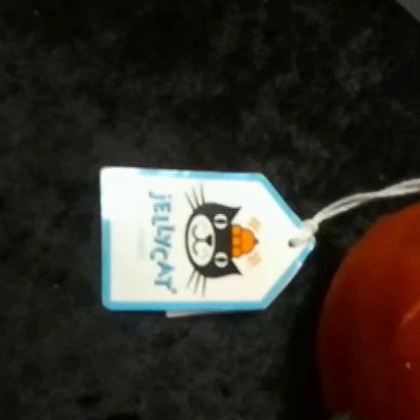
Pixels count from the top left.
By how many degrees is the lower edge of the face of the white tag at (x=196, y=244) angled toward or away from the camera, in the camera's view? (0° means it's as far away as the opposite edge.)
Toward by 6 degrees
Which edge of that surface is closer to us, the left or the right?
Left
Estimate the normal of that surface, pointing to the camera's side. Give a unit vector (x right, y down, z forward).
(0.44, -0.13, -0.89)
